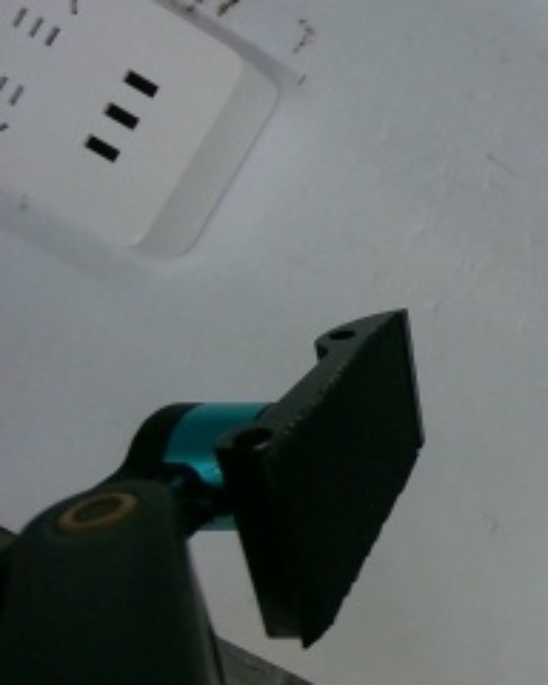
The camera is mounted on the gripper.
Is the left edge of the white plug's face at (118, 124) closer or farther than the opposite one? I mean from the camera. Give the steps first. Normal (right, down, forward): (-0.42, 0.03, -0.91)
Result: Farther
